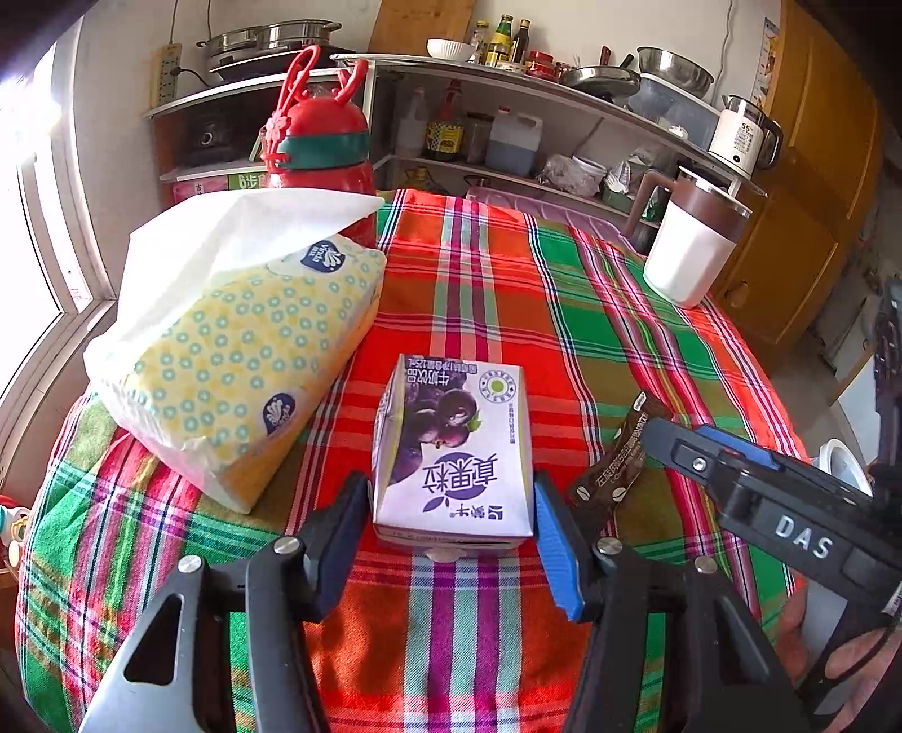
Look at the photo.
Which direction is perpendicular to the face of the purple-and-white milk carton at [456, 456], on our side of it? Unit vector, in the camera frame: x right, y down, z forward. [0.10, -0.60, -0.79]
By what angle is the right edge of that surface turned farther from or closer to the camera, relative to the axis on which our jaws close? Farther from the camera by 4°.
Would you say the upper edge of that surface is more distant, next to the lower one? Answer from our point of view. Yes.
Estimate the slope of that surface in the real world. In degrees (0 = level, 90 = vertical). 7°.
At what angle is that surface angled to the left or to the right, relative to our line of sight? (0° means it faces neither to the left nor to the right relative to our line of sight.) To the right by 7°.
